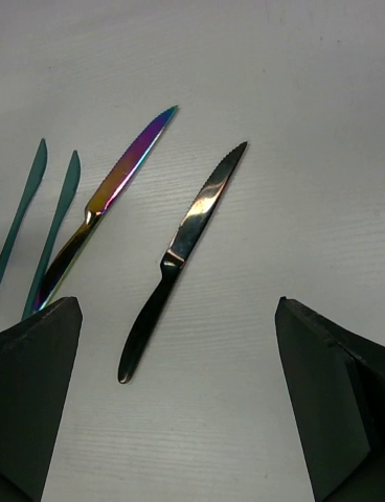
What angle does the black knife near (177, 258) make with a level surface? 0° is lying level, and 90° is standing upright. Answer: 1 degree
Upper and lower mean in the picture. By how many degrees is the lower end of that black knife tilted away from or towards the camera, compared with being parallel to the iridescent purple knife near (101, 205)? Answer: towards the camera by 3 degrees
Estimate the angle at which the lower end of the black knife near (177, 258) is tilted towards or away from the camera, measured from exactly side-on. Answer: away from the camera by 7 degrees
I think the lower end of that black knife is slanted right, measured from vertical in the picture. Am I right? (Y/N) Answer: N
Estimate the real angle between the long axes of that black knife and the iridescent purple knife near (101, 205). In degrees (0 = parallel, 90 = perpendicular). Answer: 10 degrees
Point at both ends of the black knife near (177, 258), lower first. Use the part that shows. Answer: (116, 380) and (237, 138)
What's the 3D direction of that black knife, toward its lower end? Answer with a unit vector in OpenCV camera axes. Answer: (-0.45, 0.89, 0.08)
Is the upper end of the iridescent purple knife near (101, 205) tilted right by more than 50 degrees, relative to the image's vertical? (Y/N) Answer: N
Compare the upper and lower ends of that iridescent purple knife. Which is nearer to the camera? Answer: the upper end
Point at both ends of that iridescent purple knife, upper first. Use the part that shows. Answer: (170, 102) and (31, 309)
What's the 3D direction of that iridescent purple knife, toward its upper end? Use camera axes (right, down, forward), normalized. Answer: (0.58, -0.80, -0.13)
